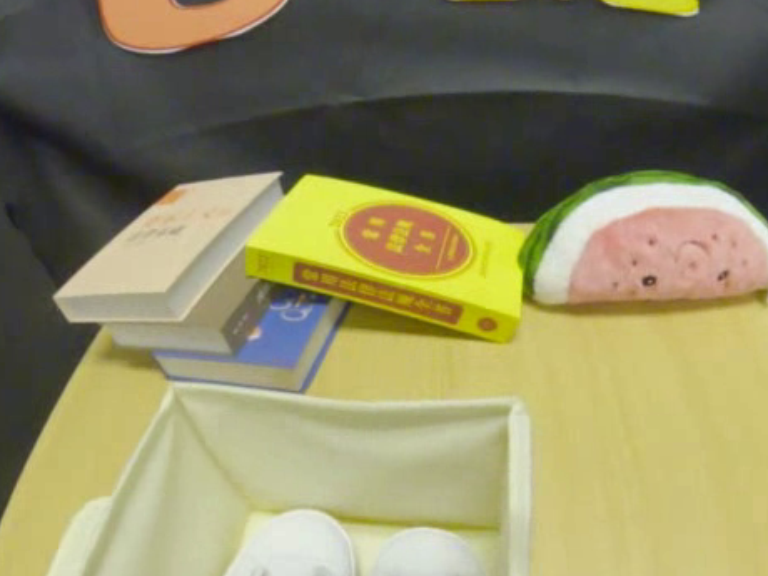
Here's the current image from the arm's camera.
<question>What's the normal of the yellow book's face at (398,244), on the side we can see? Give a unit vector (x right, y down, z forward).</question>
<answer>[0.18, -0.73, -0.66]</answer>
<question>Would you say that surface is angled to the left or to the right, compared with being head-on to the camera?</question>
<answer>Right.</answer>
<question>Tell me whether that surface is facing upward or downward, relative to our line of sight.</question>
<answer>Up.</answer>
